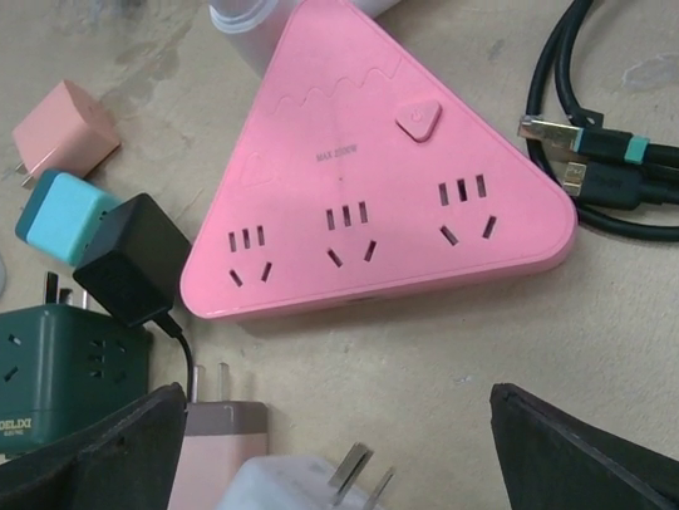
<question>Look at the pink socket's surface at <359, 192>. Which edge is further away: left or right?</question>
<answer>the left edge</answer>
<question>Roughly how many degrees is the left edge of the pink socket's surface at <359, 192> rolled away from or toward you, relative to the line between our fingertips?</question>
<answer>20 deg away from me</answer>
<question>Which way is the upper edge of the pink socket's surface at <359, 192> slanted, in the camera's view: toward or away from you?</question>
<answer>away from me</answer>
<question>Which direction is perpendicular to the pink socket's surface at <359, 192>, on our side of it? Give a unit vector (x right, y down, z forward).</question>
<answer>x=-0.35, y=-0.10, z=-0.93</answer>
